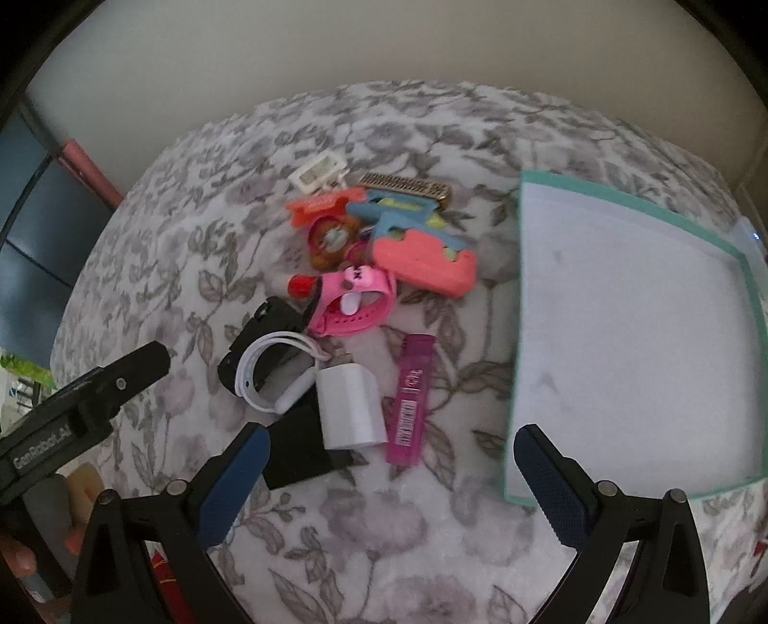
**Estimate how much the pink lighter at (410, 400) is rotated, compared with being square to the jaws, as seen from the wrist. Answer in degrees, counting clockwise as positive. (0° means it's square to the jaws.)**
9

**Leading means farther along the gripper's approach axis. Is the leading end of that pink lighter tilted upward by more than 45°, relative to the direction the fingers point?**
Yes

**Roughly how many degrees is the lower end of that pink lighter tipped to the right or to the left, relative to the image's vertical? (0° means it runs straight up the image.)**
Left by 7°

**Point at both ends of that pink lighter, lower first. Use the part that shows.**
(401, 468) and (418, 333)

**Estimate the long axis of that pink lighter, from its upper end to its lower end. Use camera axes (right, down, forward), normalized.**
x=-0.14, y=0.90, z=-0.40

